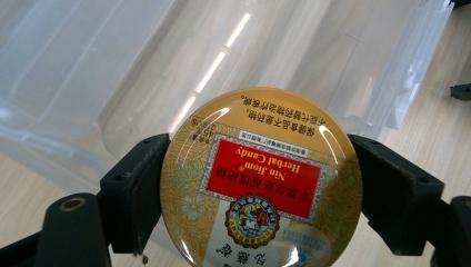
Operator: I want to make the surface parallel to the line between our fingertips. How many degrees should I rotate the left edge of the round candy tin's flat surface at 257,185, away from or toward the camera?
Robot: 0 deg
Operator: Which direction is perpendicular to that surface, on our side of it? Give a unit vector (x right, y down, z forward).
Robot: (0.00, -0.07, -1.00)
